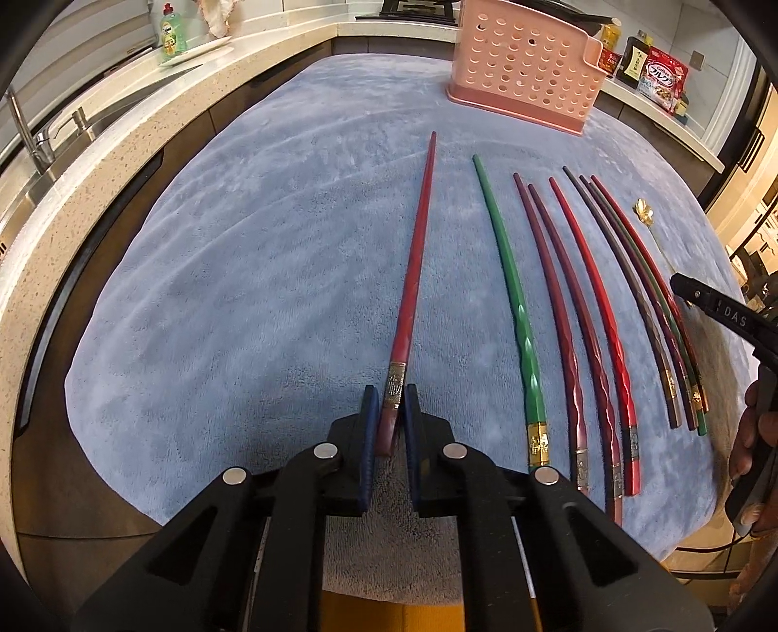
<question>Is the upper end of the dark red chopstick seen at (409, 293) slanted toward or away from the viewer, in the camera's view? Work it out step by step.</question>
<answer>Ends: upper (434, 131); lower (382, 456)
Axis, lower to upper (right, down, forward): x=0.17, y=-0.87, z=0.46
Result: away</answer>
